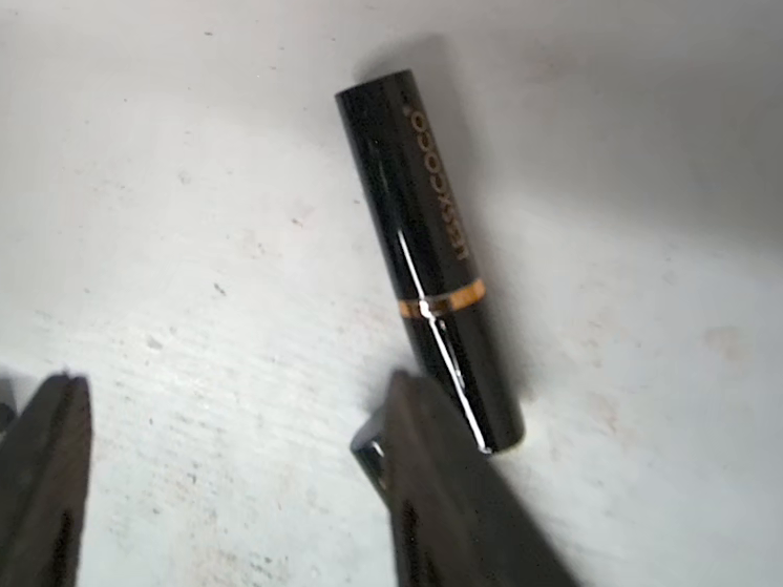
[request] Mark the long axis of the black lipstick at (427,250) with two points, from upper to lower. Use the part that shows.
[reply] (371,80) and (493,452)
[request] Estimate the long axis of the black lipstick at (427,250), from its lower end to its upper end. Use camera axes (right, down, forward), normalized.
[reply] x=-0.29, y=-0.94, z=-0.19
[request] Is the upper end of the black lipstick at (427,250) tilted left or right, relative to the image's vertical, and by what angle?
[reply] 18° left
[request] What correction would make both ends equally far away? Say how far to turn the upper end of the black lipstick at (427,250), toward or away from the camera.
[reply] turn it 9° away from the camera
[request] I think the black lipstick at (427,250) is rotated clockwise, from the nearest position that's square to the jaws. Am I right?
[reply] no
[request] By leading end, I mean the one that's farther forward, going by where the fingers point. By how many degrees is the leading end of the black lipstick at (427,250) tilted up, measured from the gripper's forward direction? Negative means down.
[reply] 51
